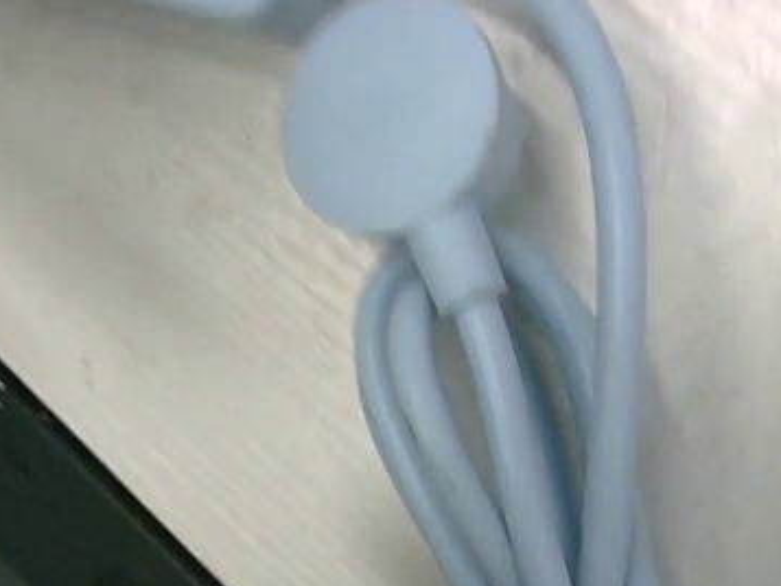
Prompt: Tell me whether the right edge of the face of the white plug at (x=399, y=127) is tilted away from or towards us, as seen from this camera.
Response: towards

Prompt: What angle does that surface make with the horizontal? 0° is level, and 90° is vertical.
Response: 4°

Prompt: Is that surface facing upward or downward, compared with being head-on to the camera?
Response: up

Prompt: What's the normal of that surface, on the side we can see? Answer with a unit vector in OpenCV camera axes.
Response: (-0.39, -0.07, -0.92)

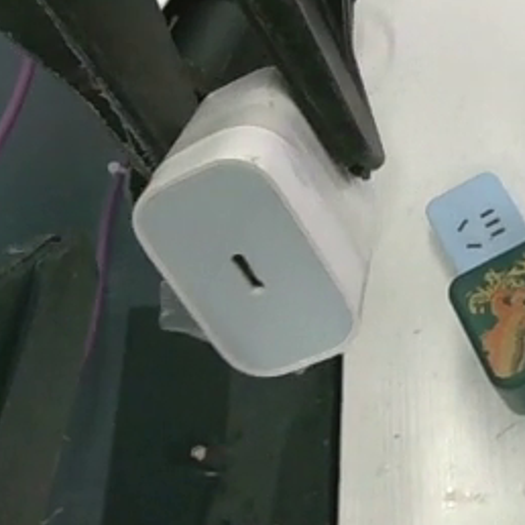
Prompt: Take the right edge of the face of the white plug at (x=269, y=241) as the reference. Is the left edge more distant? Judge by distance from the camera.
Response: yes

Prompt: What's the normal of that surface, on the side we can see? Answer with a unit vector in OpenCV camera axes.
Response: (-0.13, 0.56, -0.82)

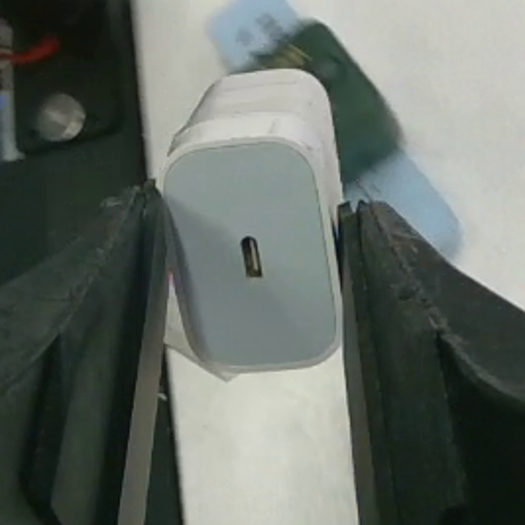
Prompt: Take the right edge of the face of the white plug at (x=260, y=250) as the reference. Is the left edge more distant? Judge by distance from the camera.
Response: yes

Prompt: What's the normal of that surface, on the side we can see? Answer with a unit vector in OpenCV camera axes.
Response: (-0.13, 0.41, -0.90)

